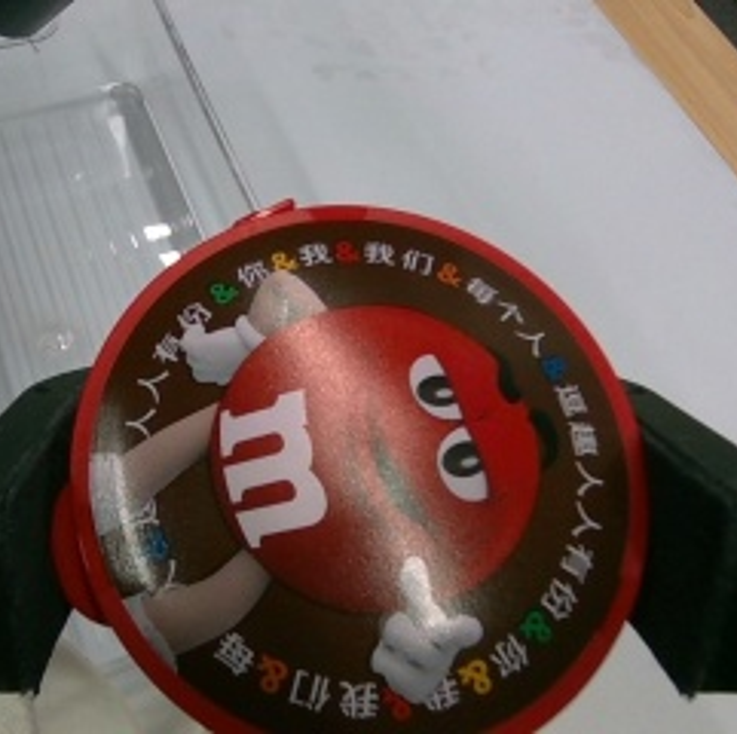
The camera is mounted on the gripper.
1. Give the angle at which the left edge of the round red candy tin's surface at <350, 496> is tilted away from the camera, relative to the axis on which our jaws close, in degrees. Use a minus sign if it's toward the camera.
-1
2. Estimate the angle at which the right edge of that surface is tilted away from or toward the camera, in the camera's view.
8° away from the camera
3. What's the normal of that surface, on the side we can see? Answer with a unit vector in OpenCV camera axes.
[0.17, -0.26, -0.95]
